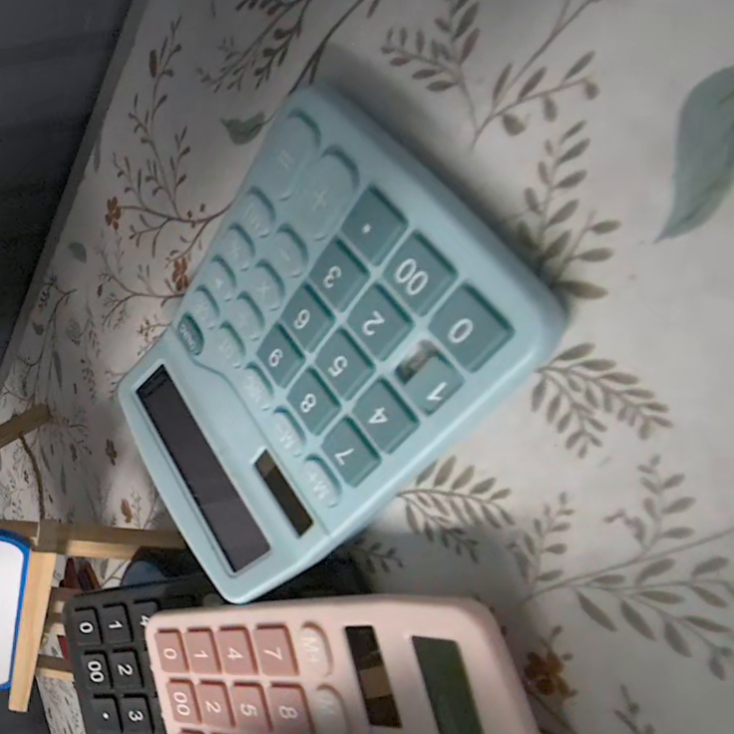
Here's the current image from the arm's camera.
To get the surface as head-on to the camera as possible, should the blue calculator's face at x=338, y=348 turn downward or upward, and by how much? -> Turn it 5 deg up.
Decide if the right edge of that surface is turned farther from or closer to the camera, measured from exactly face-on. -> Closer.
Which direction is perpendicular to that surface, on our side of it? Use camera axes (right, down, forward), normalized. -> (-0.66, 0.07, -0.75)
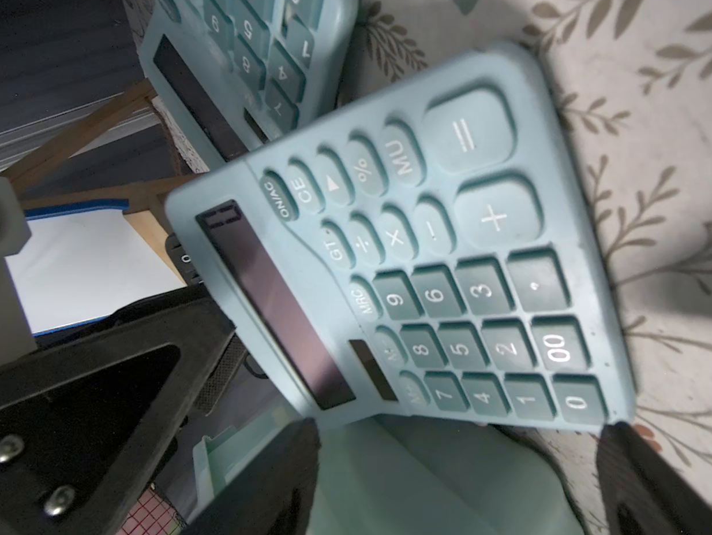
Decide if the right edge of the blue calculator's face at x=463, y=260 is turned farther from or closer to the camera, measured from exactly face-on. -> Closer.
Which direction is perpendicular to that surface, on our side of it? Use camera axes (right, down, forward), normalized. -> (-0.60, 0.56, -0.57)
